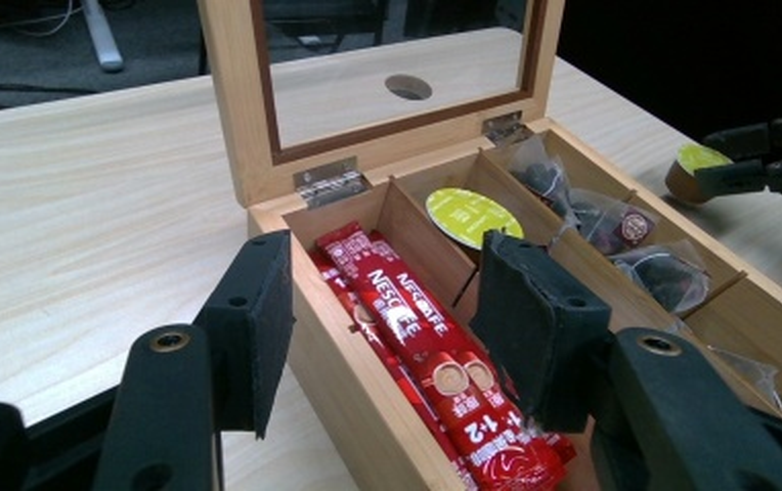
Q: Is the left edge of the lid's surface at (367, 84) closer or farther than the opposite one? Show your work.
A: Normal (right, down, forward): (0.64, 0.29, -0.71)
Result: closer
